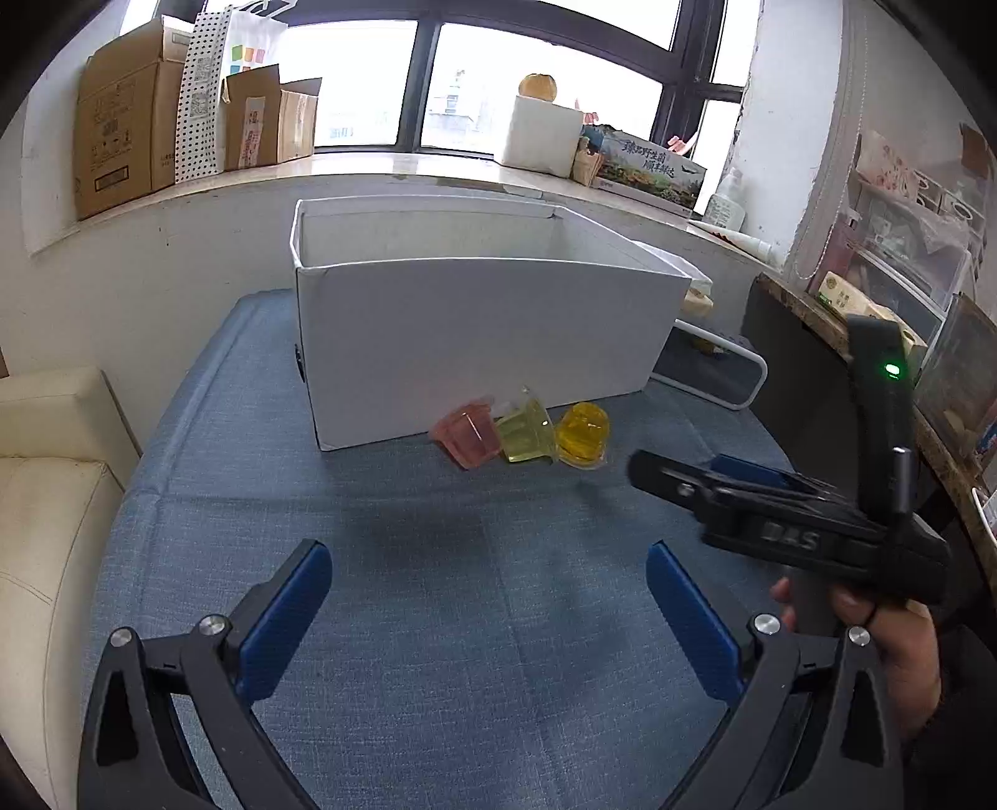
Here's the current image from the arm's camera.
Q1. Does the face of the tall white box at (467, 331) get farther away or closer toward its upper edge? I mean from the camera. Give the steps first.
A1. Normal (right, down, forward): (0.43, 0.64, -0.64)
Result: Closer.

